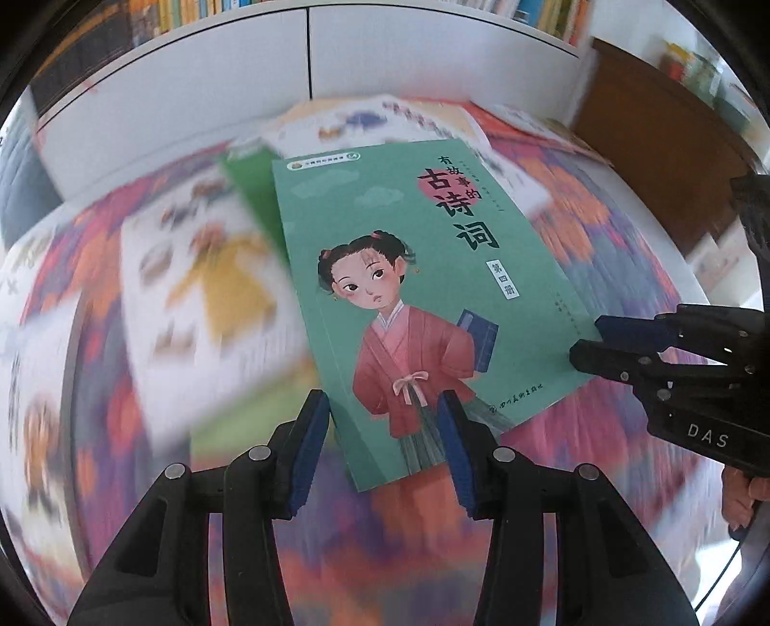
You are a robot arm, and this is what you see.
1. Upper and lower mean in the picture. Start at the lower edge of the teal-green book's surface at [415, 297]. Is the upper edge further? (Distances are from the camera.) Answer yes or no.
Yes.
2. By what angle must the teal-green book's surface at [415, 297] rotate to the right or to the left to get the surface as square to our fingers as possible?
Turn it left by 3 degrees.
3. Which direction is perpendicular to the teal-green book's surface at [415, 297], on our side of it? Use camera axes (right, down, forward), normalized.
[0.06, -0.44, -0.90]
